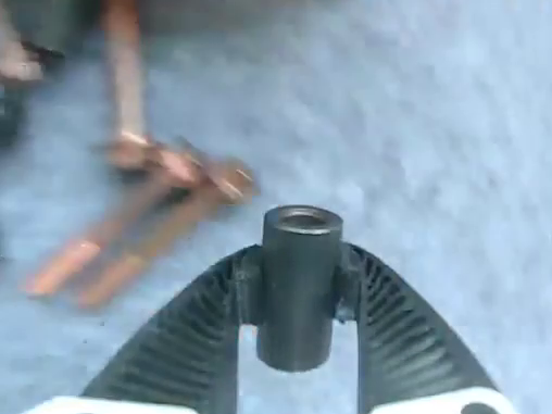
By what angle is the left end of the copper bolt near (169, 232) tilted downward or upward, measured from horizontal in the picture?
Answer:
40° down
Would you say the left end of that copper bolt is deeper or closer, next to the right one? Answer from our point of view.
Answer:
Deeper
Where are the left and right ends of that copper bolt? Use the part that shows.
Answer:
(80, 305) and (246, 169)
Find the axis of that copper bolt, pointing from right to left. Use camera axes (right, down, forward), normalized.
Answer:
x=-0.75, y=0.62, z=0.22
